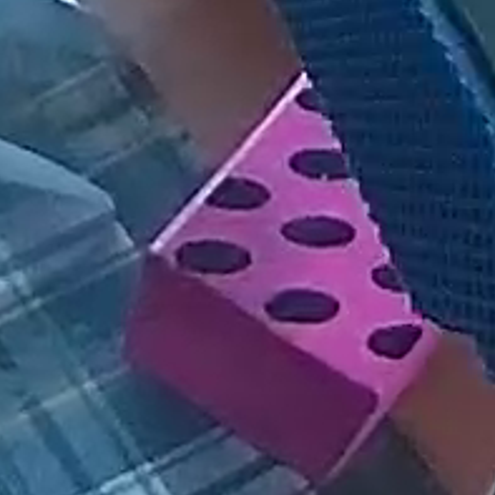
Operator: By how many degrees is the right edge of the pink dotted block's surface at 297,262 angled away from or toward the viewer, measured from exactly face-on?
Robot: away from the viewer by 9°
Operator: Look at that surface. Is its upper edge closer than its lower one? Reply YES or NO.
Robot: NO
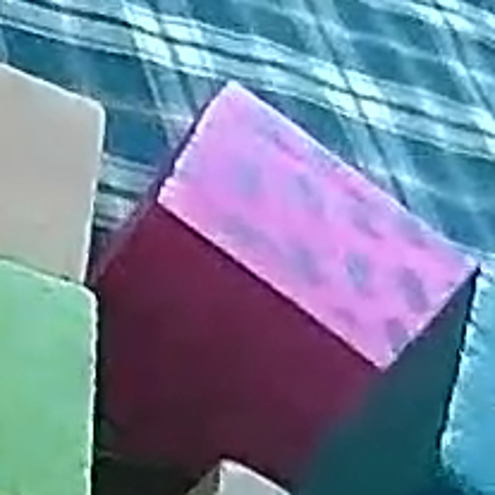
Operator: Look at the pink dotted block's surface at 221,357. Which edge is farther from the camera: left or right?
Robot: the left edge
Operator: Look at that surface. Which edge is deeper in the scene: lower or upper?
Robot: the lower edge
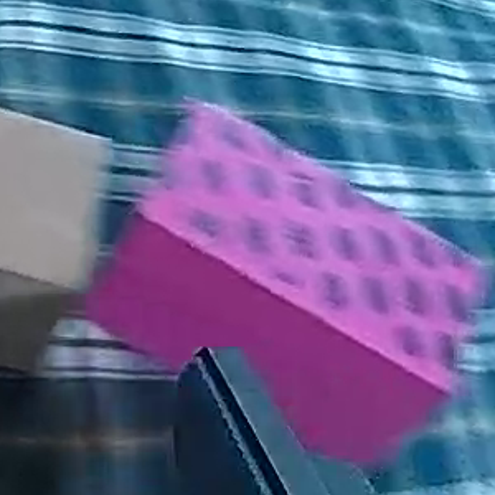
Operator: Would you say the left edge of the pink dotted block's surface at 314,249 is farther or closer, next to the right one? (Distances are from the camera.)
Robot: closer
